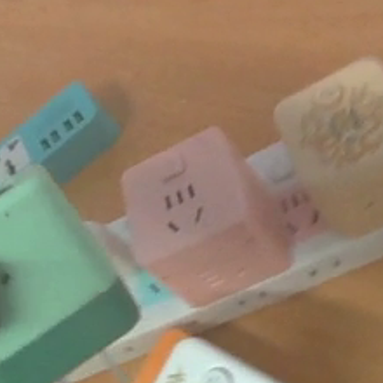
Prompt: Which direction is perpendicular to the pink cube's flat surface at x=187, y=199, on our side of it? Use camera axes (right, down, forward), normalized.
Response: (-0.44, -0.45, -0.78)

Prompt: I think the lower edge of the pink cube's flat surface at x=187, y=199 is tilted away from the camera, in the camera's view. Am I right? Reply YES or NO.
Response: NO

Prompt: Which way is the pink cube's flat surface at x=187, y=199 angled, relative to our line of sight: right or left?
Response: Left

